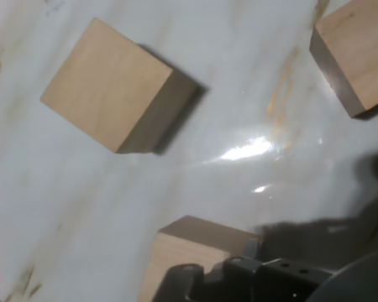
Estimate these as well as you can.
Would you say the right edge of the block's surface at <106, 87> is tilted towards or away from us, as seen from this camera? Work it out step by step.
Normal (right, down, forward): [-0.29, 0.00, -0.96]
Result: Towards us.
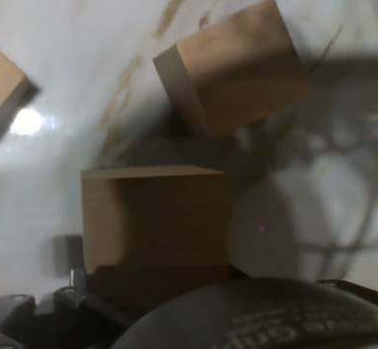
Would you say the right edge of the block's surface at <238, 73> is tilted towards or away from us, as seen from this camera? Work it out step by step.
Normal (right, down, forward): [0.27, 0.14, -0.95]
Result: Away from us.
